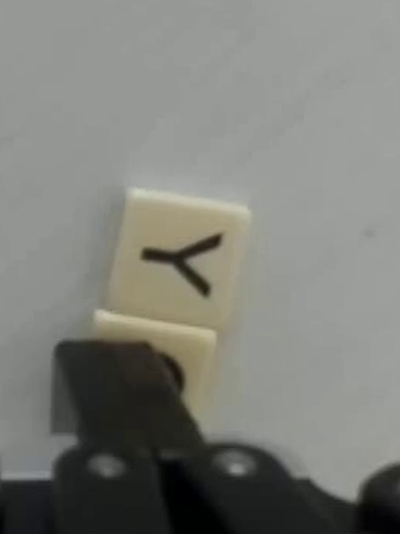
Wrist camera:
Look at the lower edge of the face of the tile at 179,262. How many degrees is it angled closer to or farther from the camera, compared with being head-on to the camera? farther by 13 degrees
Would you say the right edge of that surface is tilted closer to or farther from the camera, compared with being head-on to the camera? farther
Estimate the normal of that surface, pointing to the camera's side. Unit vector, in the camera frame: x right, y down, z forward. [0.20, 0.22, -0.95]
